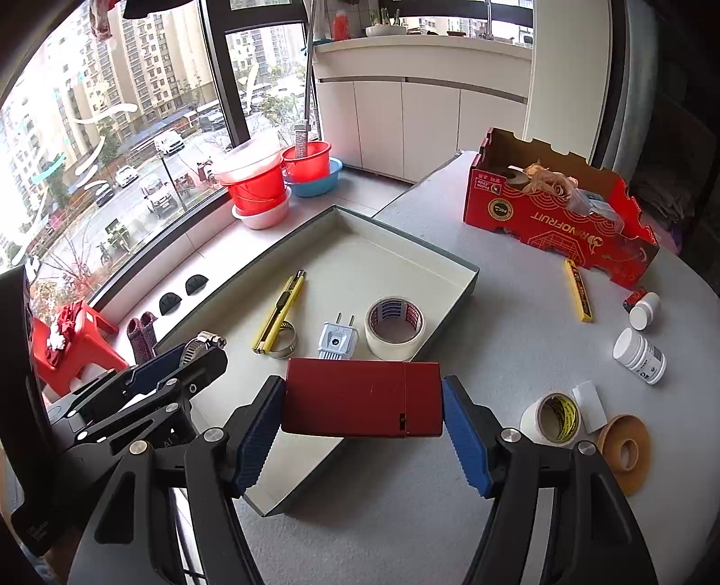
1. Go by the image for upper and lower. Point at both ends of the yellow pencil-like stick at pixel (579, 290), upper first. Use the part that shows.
(569, 258) and (587, 323)
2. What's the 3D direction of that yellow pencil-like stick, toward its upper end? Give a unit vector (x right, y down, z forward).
[0.26, -0.76, 0.60]
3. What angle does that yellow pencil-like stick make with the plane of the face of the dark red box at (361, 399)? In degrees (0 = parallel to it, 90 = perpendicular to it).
6 degrees.
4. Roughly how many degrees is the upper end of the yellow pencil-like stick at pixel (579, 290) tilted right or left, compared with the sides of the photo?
Left by 16 degrees.
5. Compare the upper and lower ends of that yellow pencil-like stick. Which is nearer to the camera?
Lower.
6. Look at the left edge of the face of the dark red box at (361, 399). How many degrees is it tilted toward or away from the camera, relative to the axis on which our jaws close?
Away by 1 degree.
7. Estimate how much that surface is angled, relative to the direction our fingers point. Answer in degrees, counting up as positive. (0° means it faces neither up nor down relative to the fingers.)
45
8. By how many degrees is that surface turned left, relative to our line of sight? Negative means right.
1
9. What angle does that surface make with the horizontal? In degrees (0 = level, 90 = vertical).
8 degrees.
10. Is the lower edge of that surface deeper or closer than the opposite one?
Closer.
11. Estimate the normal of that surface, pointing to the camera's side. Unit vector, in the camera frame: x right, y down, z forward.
[-0.03, -0.54, -0.84]
